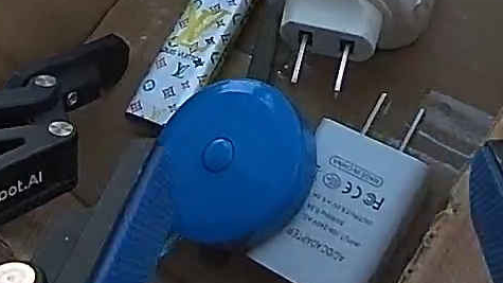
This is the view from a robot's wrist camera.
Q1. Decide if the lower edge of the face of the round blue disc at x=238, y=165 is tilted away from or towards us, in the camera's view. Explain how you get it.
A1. Normal (right, down, forward): (-0.44, -0.36, -0.82)
Result: towards

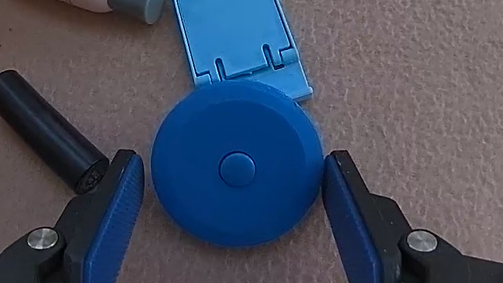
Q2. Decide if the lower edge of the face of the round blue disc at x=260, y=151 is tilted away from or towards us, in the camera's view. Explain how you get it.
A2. Normal (right, down, forward): (0.00, 0.12, -0.99)
Result: away

